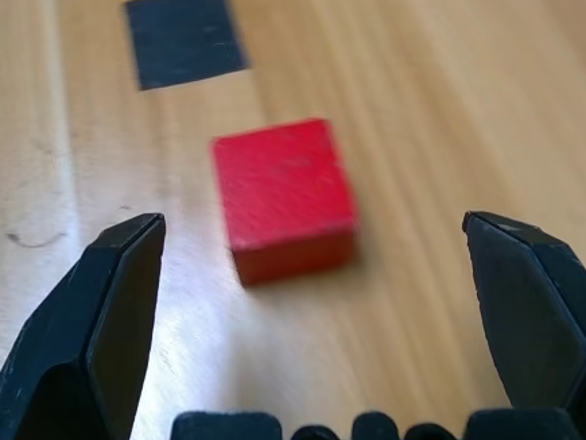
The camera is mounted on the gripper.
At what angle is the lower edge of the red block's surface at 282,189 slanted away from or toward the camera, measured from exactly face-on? 25° toward the camera
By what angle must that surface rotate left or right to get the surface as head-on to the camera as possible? 0°
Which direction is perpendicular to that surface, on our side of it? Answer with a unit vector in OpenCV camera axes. x=0.02, y=-0.37, z=-0.93
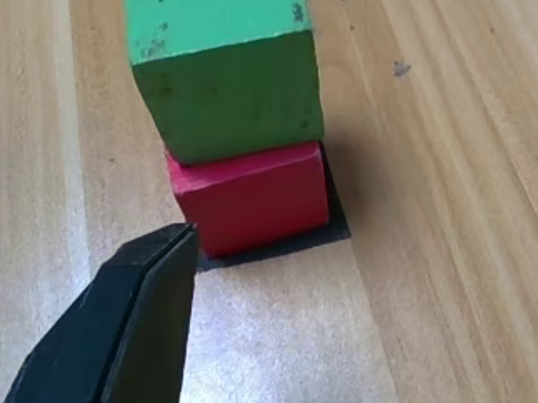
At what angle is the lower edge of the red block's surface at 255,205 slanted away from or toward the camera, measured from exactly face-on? 55° away from the camera
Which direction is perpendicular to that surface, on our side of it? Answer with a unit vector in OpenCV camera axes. x=0.23, y=0.80, z=-0.55
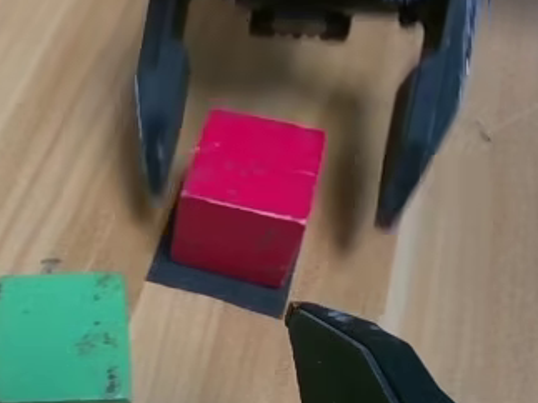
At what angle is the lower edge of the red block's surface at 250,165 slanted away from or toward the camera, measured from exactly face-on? 39° toward the camera
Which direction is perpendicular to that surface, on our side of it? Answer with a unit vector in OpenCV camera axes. x=0.15, y=-0.58, z=-0.80
